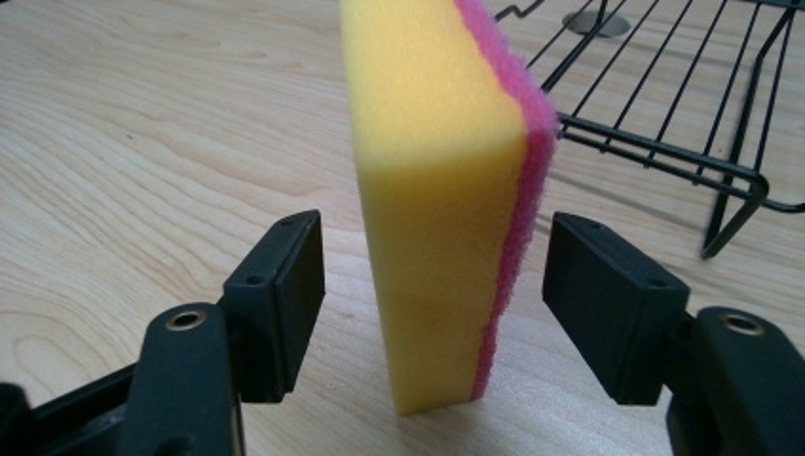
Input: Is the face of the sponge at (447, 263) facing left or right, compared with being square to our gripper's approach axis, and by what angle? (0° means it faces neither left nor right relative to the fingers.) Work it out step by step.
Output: Normal (right, down, forward): (0.08, 0.74, -0.67)
Fingers: (-0.01, -0.31, 0.95)
Result: 6° right
